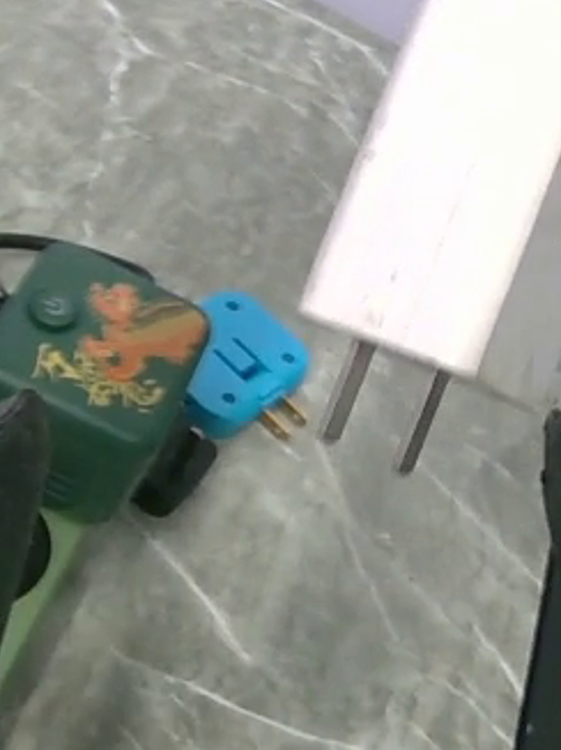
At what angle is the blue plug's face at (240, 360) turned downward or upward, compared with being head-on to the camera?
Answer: Up by 41 deg
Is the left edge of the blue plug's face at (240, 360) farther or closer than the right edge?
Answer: Closer
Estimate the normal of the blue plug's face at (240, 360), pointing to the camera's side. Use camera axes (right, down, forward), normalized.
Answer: [0.33, -0.61, -0.72]
